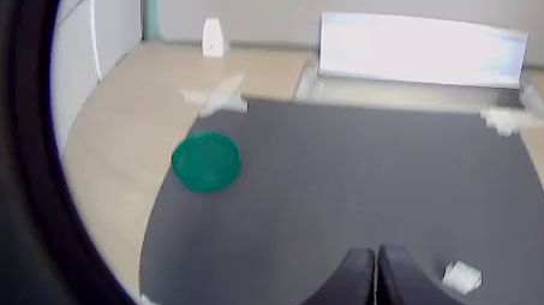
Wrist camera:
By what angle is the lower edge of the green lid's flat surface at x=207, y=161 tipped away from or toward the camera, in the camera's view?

Toward by 46 degrees

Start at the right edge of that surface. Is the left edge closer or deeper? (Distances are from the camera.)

Deeper

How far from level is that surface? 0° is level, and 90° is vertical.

1 degree

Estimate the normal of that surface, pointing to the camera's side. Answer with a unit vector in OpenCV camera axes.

[-0.11, -0.72, -0.68]

